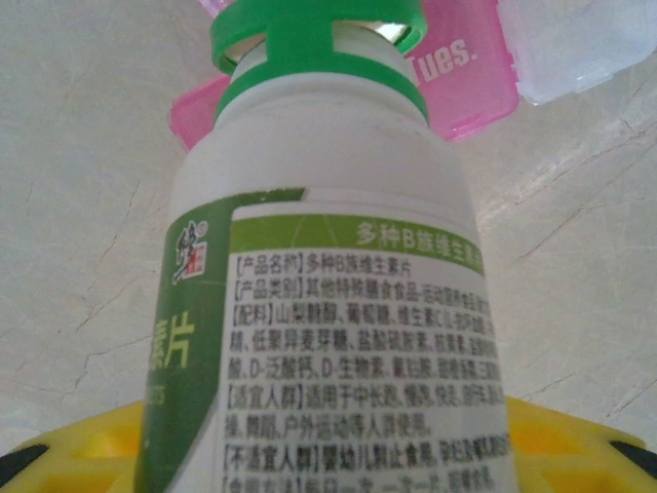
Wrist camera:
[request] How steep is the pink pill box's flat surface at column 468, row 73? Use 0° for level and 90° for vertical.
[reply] 3 deg
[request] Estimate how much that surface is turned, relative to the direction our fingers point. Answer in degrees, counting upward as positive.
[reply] -3
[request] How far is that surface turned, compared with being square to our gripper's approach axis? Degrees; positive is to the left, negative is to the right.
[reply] 4
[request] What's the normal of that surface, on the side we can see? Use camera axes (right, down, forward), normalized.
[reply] [-0.06, 0.48, -0.88]
